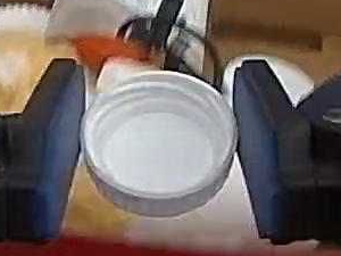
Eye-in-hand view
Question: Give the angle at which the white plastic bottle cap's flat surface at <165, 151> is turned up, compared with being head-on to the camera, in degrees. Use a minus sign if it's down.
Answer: 18

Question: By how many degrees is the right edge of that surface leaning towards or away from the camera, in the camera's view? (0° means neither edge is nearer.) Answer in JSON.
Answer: {"direction": "away", "degrees": 1}

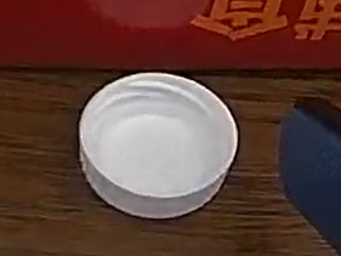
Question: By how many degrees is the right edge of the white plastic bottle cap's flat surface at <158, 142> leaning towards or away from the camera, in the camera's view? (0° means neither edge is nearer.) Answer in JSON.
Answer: {"direction": "away", "degrees": 8}

